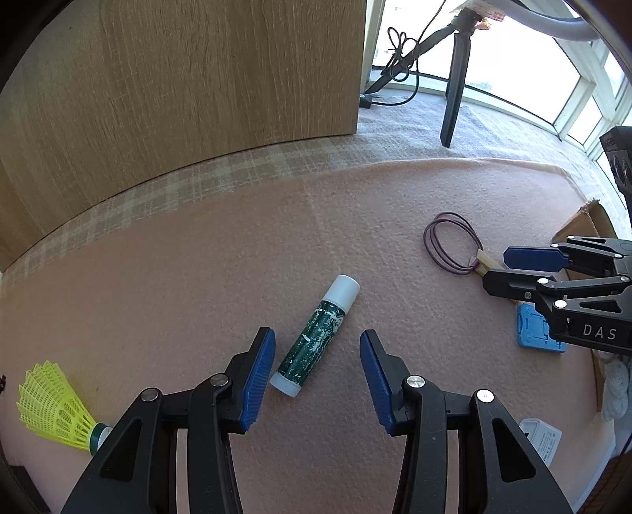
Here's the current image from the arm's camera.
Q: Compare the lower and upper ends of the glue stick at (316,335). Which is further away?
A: the upper end
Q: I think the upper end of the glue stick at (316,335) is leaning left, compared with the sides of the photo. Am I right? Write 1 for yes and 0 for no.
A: 0
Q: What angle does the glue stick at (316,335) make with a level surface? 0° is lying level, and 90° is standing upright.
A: 0°
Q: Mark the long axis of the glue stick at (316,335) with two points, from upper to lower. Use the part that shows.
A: (351,277) and (279,391)
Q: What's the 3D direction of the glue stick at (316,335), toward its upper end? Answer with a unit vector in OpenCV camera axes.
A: (0.52, -0.74, 0.43)
